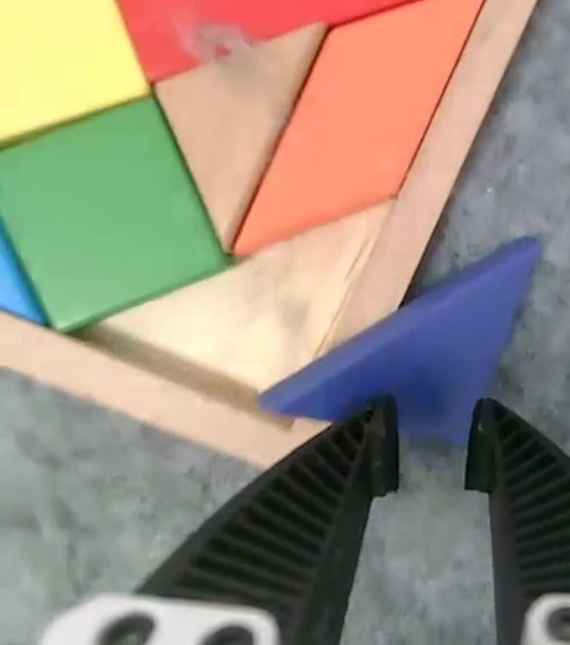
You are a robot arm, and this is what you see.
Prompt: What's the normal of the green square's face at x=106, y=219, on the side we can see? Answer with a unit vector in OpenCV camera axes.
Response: (-0.11, 0.08, -0.99)

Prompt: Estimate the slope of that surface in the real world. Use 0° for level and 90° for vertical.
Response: 1°

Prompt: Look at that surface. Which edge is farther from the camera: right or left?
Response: left

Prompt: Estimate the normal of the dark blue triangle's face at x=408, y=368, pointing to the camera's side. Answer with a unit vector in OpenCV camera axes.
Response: (0.03, 0.36, -0.93)

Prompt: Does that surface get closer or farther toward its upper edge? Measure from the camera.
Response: closer

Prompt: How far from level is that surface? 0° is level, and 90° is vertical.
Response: 19°

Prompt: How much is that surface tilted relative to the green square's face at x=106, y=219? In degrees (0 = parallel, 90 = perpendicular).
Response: 18°

